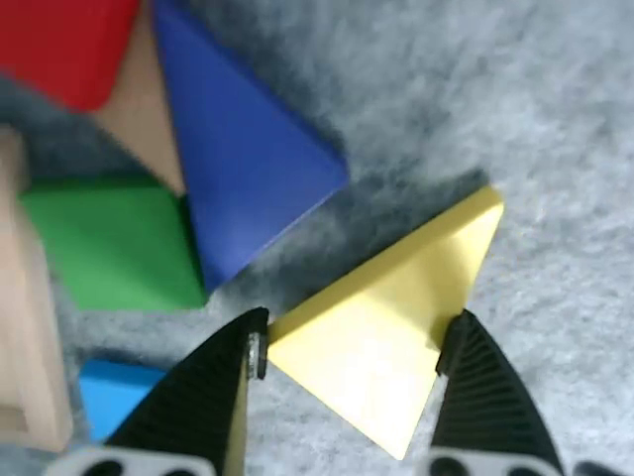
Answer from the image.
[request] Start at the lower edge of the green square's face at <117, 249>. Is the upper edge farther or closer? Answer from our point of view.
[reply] Closer.
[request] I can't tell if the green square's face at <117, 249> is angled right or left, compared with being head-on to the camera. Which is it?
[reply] Left.
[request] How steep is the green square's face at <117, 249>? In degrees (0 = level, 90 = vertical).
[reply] 1 deg.
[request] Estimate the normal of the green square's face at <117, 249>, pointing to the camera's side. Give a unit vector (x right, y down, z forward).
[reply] (-0.09, 0.54, -0.84)
